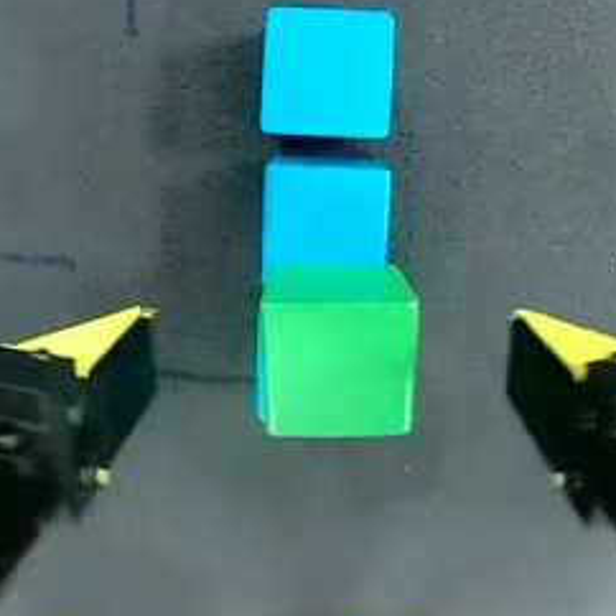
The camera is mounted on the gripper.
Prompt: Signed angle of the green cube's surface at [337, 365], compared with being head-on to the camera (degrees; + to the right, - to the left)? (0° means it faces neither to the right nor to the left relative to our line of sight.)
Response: 3

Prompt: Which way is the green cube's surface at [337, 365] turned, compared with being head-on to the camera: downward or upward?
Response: down

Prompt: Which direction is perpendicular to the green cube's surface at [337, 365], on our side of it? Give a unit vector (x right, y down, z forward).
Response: x=0.00, y=0.34, z=-0.94

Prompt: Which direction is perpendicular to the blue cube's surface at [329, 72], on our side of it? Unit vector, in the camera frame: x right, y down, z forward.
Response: x=-0.03, y=0.33, z=-0.94

